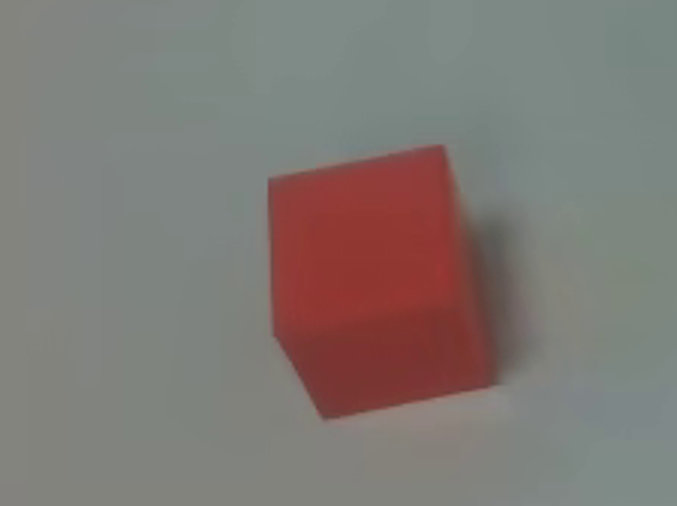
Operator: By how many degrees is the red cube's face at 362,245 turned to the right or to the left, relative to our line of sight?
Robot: 14° to the left
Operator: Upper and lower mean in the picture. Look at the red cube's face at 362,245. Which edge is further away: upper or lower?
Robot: The upper edge
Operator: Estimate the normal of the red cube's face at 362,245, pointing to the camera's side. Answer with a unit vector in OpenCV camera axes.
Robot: x=-0.23, y=-0.48, z=-0.85
